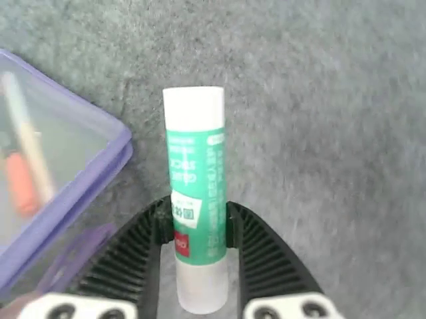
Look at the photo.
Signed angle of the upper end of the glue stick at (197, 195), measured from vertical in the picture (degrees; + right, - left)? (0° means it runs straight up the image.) -3
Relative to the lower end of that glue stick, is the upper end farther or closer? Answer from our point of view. closer
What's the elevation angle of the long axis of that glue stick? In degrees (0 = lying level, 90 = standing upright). 12 degrees
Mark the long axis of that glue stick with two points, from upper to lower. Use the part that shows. (190, 87) and (204, 313)
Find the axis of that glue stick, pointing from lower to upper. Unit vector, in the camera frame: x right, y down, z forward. (-0.05, -0.97, -0.24)
